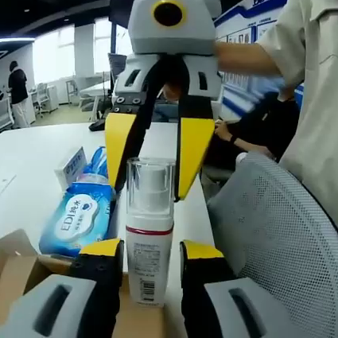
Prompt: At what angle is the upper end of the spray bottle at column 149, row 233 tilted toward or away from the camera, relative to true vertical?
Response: 29 degrees away

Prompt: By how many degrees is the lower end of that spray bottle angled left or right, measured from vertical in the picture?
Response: 1 degree left

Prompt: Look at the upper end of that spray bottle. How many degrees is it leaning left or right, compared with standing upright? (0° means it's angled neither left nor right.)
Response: 1 degree right

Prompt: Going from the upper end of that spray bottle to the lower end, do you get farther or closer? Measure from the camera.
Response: farther

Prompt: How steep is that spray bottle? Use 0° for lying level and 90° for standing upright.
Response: 61 degrees

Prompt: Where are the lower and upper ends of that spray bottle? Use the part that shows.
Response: column 148, row 305 and column 150, row 159

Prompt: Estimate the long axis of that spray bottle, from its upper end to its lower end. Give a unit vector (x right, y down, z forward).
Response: (-0.03, 0.99, 0.10)

